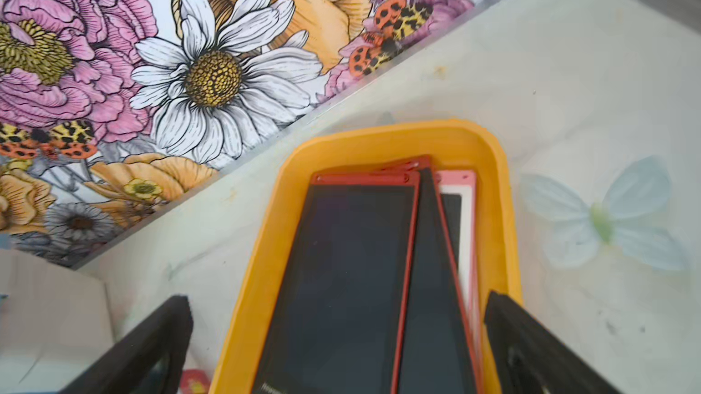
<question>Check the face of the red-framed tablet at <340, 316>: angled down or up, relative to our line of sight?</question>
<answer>Up</answer>
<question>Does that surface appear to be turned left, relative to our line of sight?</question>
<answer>Yep</answer>
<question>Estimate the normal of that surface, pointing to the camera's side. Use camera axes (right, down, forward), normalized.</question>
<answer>x=-0.47, y=-0.44, z=-0.76</answer>
